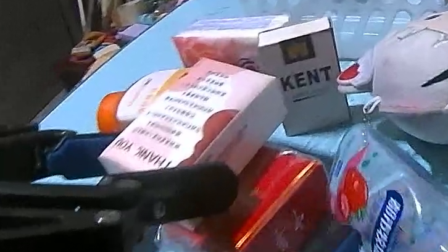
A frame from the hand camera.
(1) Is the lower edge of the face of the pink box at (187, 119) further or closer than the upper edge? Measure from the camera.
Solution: closer
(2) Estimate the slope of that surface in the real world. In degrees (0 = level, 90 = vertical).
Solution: 4 degrees
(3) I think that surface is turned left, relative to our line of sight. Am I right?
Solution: yep
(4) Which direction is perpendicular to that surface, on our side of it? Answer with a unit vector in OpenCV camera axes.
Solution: (-0.31, -0.76, -0.58)
